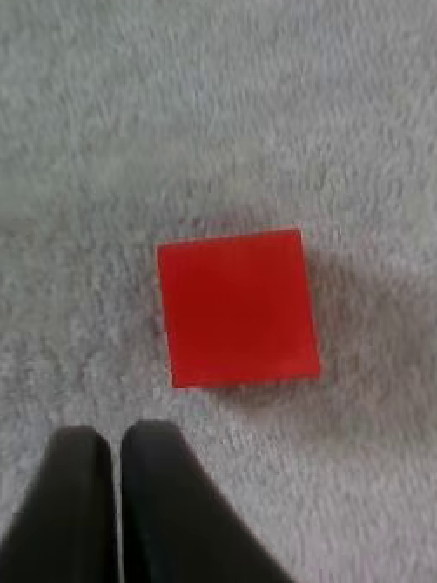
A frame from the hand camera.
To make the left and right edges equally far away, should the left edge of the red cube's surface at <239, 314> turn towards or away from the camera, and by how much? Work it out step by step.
Normal (right, down, forward): [-0.12, -0.07, -0.99]
Result: turn it towards the camera by 6 deg
